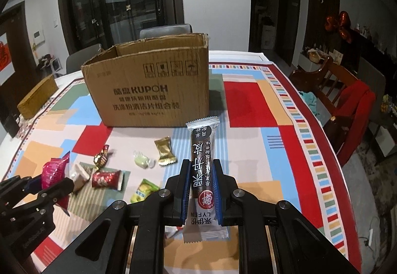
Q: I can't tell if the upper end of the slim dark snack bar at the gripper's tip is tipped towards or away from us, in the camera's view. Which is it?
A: away
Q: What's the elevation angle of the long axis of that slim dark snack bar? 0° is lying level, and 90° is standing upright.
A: 7°
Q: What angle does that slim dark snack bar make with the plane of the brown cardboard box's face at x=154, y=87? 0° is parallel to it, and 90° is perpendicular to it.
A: 81°
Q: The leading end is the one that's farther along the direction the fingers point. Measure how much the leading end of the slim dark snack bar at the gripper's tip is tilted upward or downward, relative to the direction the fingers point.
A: 36° up
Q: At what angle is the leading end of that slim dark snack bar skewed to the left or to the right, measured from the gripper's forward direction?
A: 1° left
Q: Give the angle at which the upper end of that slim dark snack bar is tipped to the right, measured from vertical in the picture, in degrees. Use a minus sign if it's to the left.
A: -1
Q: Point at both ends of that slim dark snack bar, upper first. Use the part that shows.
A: x=200, y=116 and x=203, y=242
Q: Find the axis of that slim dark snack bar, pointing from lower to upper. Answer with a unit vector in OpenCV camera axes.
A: x=-0.01, y=-0.83, z=0.56
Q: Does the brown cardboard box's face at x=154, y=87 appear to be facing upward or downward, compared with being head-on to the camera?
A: down
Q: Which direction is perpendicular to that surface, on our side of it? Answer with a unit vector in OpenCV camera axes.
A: x=-0.05, y=0.74, z=-0.67
